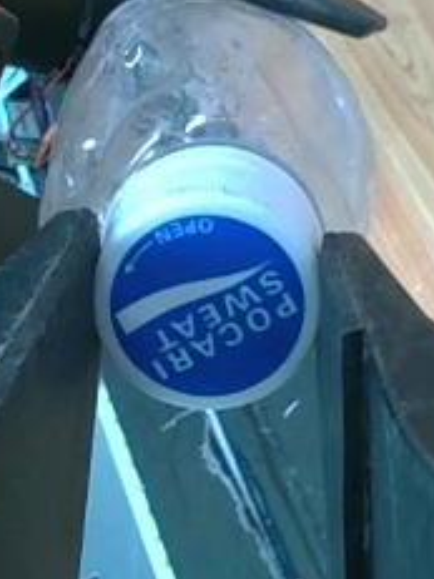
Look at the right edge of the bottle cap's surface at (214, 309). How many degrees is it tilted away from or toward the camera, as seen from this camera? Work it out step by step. Normal (right, down, forward): [-0.03, 0.30, -0.95]
Result: toward the camera by 2 degrees
